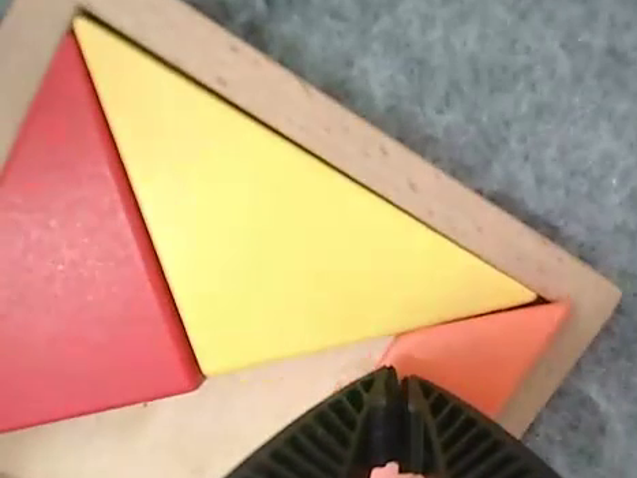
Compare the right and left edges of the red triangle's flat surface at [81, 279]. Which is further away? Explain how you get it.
Normal (right, down, forward): (-0.18, 0.18, -0.97)
Result: Left
